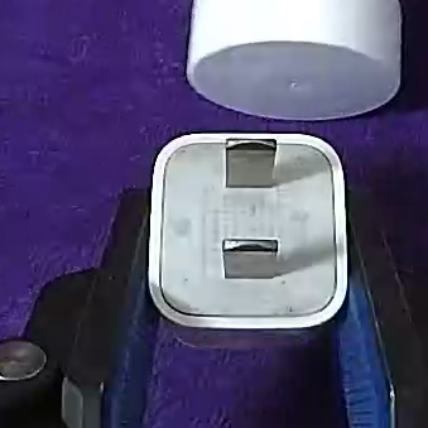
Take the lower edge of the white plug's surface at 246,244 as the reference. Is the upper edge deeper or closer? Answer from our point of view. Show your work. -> Normal (right, down, forward): (0.02, -0.19, -0.98)
Result: Deeper.
